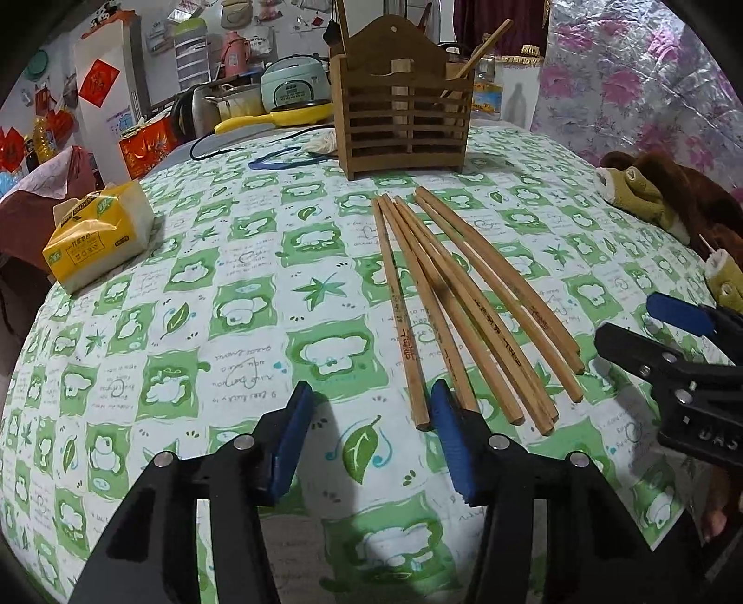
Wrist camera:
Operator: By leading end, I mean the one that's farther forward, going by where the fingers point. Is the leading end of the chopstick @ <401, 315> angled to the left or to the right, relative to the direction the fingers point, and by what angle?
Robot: left by 7°
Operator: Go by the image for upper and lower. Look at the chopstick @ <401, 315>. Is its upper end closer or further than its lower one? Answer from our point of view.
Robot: further
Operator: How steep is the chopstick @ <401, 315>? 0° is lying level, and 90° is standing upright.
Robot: 0°
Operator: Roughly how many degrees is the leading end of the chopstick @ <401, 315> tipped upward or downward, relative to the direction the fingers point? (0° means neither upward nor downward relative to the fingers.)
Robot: up by 35°
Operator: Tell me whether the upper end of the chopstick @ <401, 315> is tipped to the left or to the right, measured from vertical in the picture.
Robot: left
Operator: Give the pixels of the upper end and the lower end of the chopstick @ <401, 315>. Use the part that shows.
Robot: <374, 199> and <424, 430>
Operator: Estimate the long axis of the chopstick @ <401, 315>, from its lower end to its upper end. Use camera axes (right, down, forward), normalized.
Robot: [-0.10, -0.73, 0.68]
